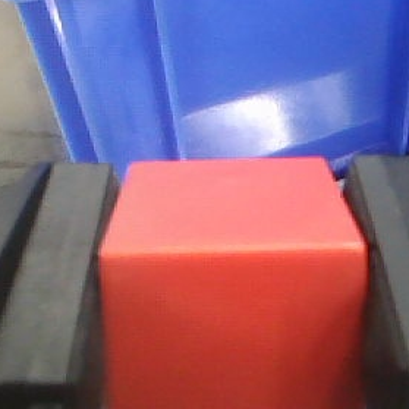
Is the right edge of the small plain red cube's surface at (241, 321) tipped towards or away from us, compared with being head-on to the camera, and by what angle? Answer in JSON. {"direction": "away", "degrees": 4}
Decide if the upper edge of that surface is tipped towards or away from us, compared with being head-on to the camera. towards
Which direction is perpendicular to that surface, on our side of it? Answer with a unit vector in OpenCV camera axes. (0.01, 0.52, -0.86)
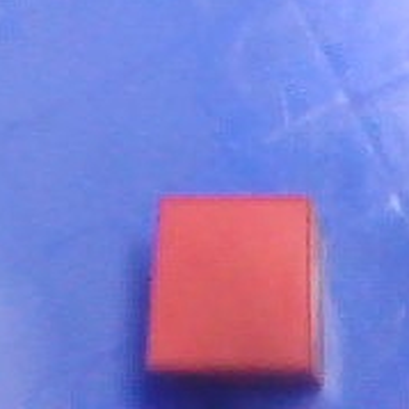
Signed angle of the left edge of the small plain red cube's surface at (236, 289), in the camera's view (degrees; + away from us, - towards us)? 7
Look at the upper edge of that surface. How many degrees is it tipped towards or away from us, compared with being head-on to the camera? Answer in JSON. {"direction": "away", "degrees": 6}
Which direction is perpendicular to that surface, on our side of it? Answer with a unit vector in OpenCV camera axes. (-0.15, -0.18, -0.97)
